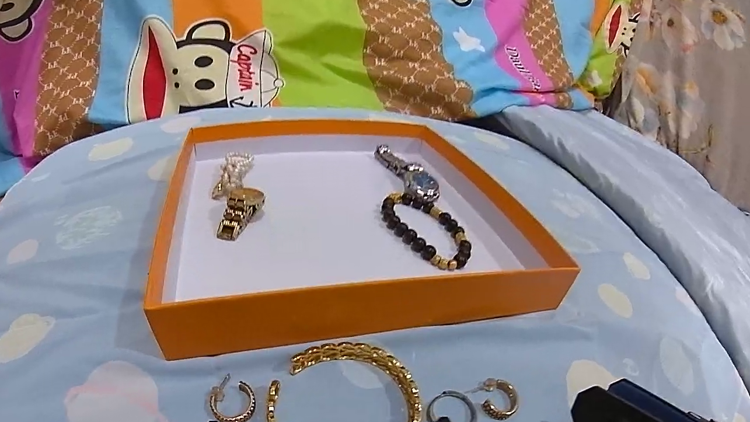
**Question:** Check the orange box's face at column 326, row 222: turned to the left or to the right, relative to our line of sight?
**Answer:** To the right

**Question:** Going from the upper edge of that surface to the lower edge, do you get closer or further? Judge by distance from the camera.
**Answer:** Closer

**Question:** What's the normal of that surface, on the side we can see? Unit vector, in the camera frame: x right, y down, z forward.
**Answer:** x=0.17, y=-0.84, z=-0.52

